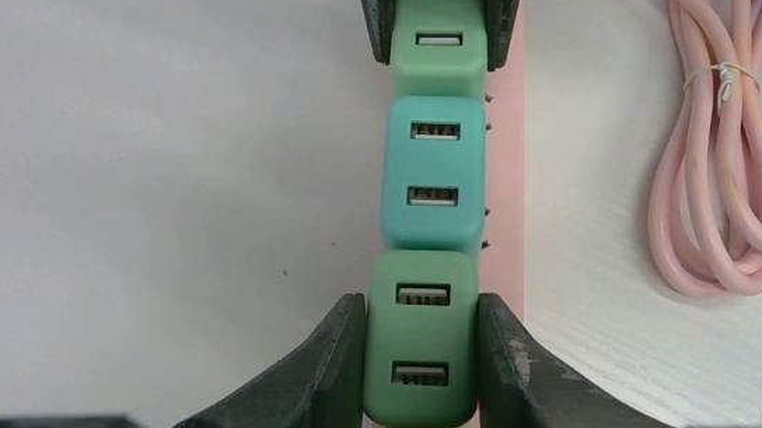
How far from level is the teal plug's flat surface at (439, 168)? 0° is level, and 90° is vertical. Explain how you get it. Normal (right, down, forward): (-0.10, -0.36, -0.93)
Up: (-0.09, -0.41, -0.91)
Result: 3 degrees
